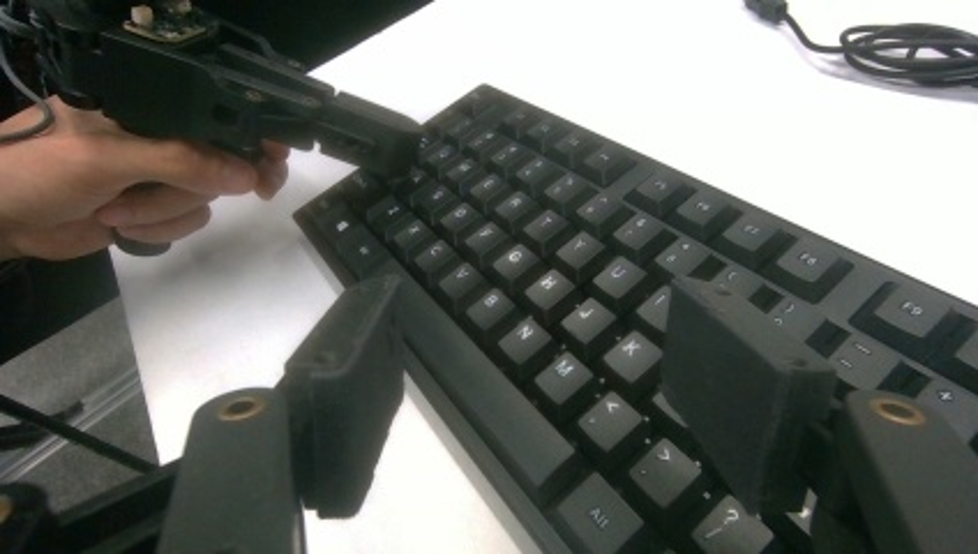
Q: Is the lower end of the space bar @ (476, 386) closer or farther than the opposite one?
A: Closer
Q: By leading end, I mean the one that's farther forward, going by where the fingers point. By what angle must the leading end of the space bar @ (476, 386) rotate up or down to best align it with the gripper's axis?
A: Turn it down by 19 deg
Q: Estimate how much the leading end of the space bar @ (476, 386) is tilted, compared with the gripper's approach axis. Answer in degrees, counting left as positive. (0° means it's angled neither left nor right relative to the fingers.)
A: 35
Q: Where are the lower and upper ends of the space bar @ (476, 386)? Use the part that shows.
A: (562, 488) and (397, 291)
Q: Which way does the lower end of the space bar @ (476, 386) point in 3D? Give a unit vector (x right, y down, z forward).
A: x=0.56, y=0.51, z=-0.66
